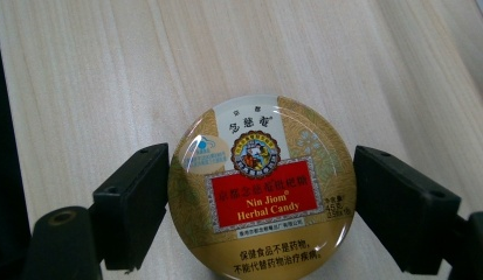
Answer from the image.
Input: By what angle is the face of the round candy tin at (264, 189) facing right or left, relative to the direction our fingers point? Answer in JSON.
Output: {"direction": "left", "degrees": 1}
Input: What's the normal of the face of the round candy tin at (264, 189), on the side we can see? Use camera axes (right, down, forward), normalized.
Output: x=0.02, y=-0.10, z=-1.00
